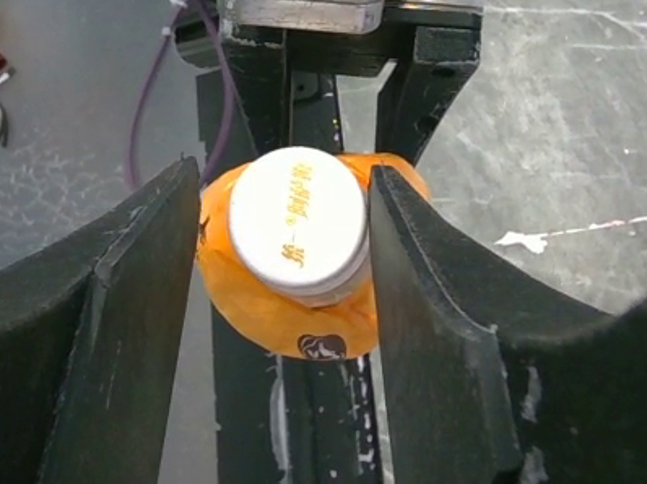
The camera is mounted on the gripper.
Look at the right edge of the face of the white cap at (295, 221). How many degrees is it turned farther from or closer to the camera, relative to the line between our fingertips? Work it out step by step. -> Normal (right, down, forward): (0.00, -0.24, -0.97)
Line between the fingertips: (1.00, 0.00, 0.02)
Result: 1 degree closer
